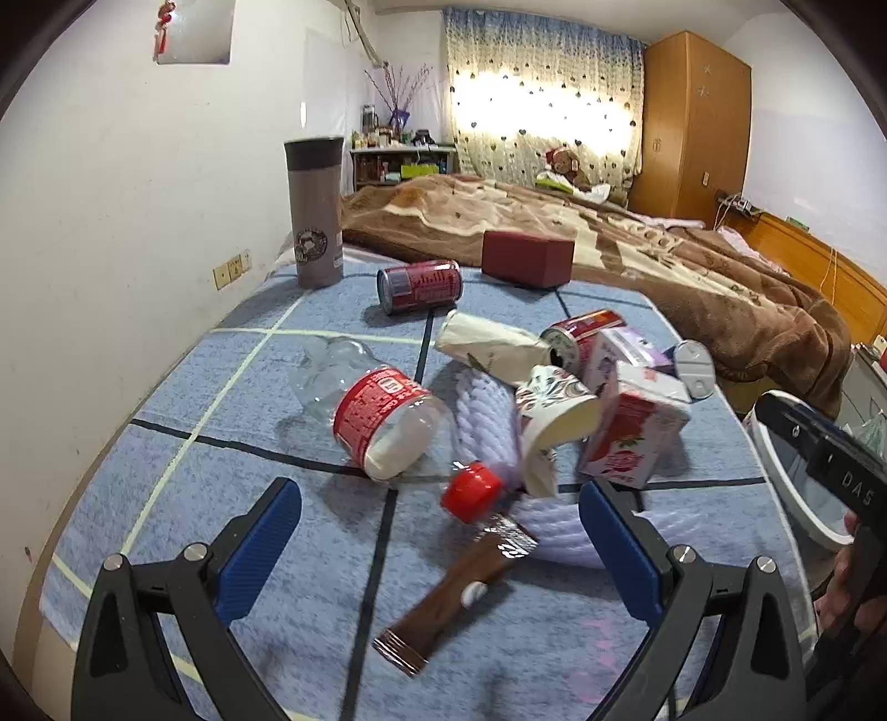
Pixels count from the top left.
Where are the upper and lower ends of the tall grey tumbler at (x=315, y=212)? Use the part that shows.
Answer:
(x=310, y=138) and (x=324, y=288)
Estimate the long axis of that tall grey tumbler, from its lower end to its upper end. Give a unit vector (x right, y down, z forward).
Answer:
(0.04, -0.80, -0.60)
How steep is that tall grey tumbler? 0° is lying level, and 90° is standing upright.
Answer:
89°
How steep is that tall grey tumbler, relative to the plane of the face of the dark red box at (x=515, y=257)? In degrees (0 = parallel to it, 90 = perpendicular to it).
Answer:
7°
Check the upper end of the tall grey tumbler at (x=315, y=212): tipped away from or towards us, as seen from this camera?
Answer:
towards
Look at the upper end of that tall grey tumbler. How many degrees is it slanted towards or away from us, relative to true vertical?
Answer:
towards by 1°
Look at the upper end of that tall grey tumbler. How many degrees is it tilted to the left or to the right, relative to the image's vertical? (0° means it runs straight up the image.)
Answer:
left by 5°
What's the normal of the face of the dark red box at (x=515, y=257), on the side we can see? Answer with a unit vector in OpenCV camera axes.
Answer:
(-0.65, 0.32, -0.69)
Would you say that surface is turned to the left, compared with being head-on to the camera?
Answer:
yes
